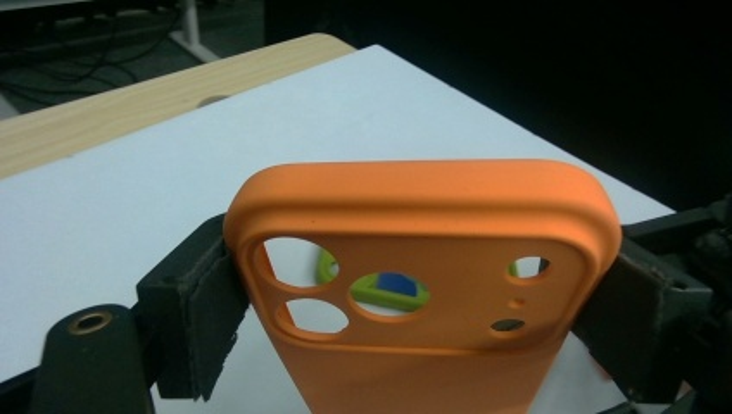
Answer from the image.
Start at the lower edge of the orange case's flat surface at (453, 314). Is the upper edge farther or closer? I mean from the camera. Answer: Closer.
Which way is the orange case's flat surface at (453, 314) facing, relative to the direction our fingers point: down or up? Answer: Down.
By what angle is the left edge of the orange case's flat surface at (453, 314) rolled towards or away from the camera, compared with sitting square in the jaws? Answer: Away from the camera by 4°.
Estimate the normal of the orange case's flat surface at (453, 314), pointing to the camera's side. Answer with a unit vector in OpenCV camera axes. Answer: [-0.07, 0.64, -0.76]
